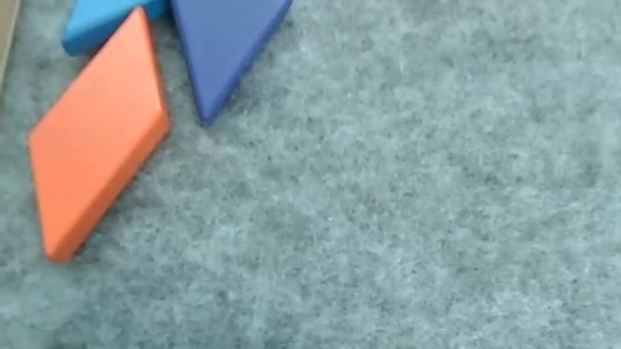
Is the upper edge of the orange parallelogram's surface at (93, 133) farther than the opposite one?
yes
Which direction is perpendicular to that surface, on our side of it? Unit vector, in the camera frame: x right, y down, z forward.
[-0.04, -0.38, -0.92]
